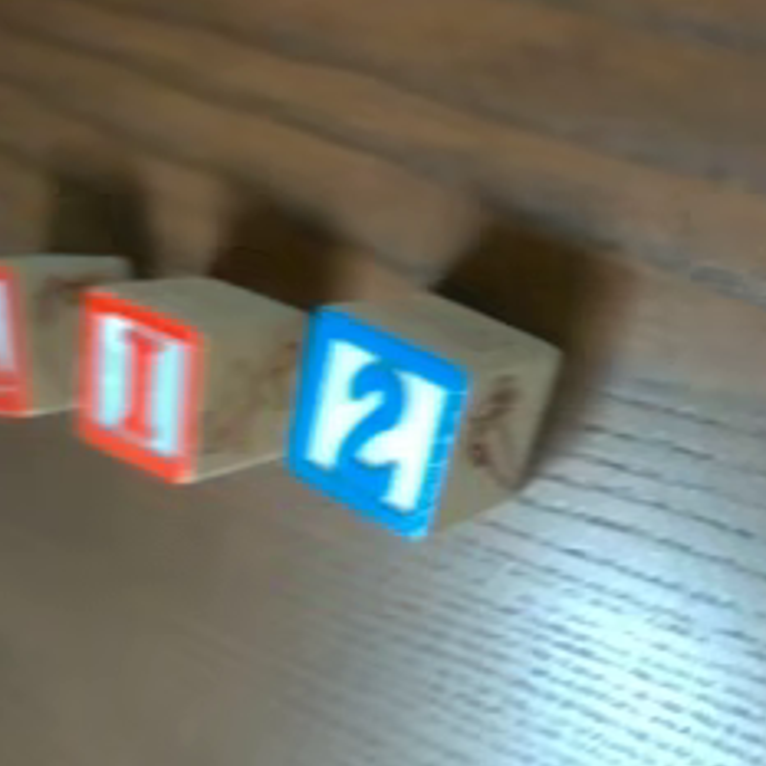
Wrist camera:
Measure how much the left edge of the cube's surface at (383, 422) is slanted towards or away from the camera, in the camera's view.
37 degrees away
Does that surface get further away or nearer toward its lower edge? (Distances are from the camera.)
further away
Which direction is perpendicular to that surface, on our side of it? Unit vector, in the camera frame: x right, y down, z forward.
x=-0.59, y=0.12, z=-0.80
